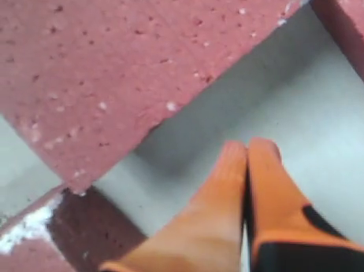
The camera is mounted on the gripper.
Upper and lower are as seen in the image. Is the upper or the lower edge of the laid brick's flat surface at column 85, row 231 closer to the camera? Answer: Lower.
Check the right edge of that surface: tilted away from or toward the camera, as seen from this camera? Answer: Away.
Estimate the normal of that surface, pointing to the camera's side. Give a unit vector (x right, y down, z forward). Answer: (0.78, -0.59, -0.22)
